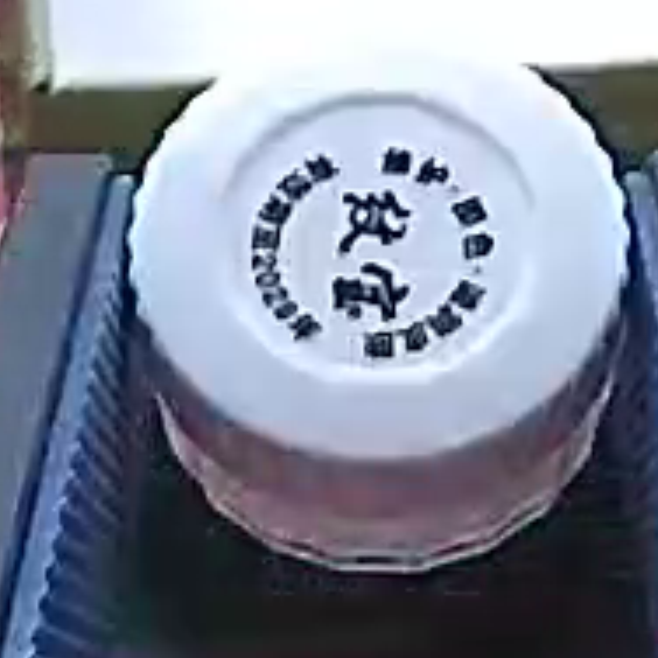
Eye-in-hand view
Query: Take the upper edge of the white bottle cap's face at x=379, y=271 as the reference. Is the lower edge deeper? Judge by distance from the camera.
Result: no
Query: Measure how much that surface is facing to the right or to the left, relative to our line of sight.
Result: 0°
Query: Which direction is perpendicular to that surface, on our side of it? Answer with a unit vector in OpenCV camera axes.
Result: x=-0.01, y=-0.31, z=-0.95
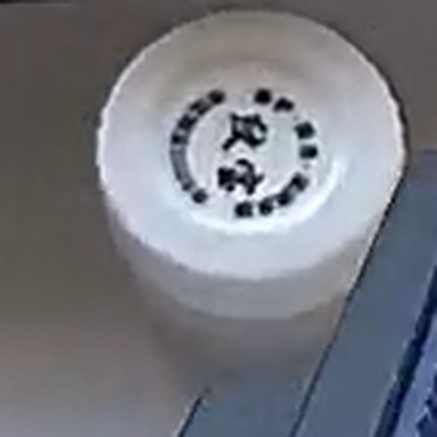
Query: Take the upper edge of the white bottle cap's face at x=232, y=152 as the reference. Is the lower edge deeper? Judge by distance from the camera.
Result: no
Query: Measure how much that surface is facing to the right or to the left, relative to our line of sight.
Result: 5° to the left
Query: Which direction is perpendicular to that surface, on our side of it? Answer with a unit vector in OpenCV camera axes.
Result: x=-0.08, y=-0.44, z=-0.90
